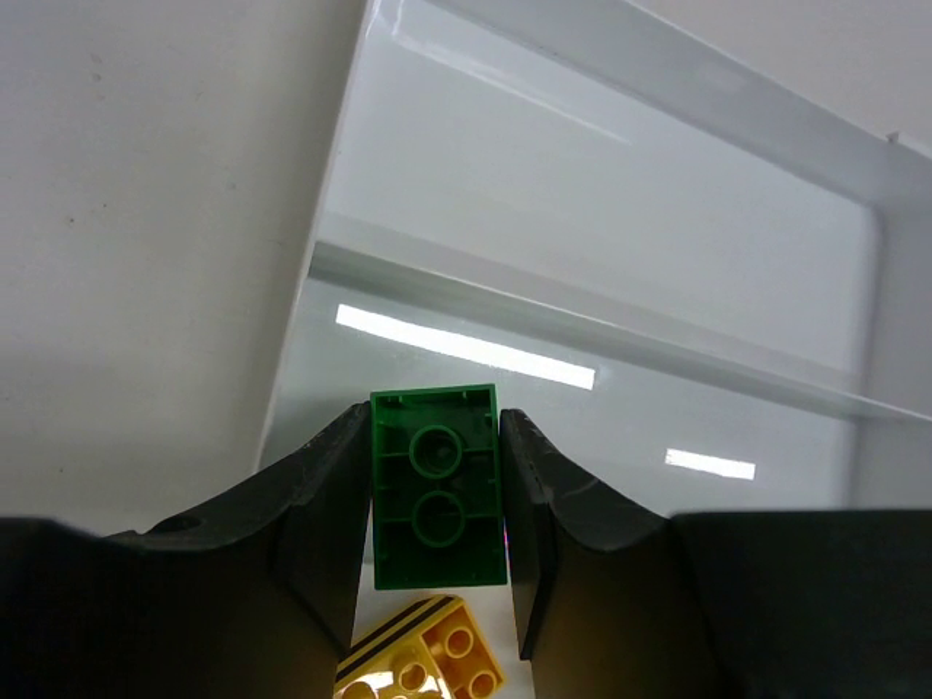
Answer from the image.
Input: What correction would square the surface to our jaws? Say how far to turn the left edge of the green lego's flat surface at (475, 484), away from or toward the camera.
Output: turn it toward the camera by 4 deg
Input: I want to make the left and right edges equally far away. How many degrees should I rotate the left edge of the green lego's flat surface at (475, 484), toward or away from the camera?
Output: turn it toward the camera by 4 deg
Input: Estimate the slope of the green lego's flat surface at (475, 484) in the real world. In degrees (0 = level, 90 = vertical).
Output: 29 deg
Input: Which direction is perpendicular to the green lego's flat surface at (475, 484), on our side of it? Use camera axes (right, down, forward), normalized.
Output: (-0.09, -0.30, -0.95)
